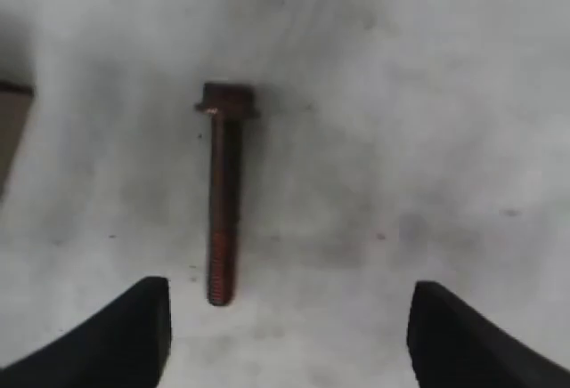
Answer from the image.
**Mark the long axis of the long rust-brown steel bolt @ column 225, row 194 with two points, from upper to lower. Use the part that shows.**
column 230, row 83 and column 218, row 305

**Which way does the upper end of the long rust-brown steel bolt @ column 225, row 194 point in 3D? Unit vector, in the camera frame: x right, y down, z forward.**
x=0.08, y=-0.97, z=-0.24

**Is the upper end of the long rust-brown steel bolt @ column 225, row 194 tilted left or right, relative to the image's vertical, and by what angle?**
Right by 3°.

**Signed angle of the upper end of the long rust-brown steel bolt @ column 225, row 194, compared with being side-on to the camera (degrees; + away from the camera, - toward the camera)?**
-15

